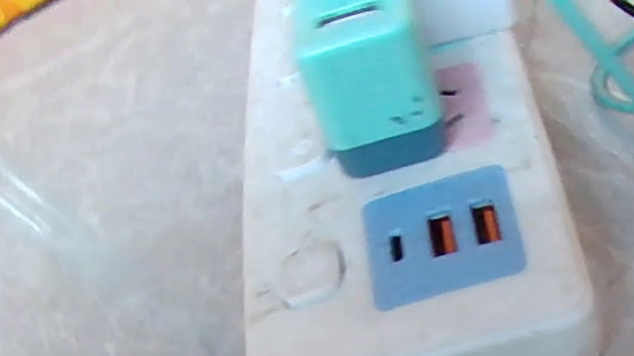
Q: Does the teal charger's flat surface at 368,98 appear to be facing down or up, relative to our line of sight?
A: down
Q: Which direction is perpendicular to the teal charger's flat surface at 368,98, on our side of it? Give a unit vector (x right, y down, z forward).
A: [0.04, 0.71, -0.70]
